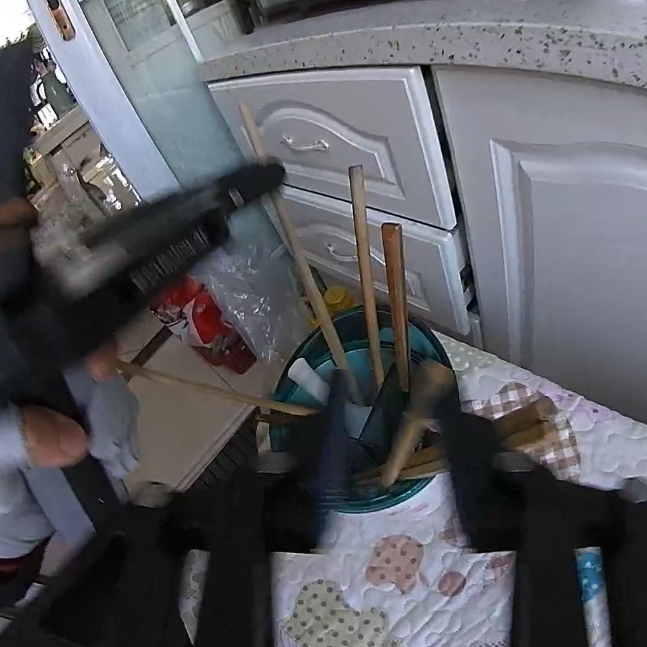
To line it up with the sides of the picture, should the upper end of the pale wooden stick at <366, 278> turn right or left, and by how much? turn it right by 7 degrees
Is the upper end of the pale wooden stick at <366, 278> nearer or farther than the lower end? nearer
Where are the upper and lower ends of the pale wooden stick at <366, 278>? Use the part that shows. <354, 165> and <380, 391>
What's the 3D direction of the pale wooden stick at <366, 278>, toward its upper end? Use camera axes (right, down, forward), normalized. x=-0.15, y=-0.90, z=-0.42
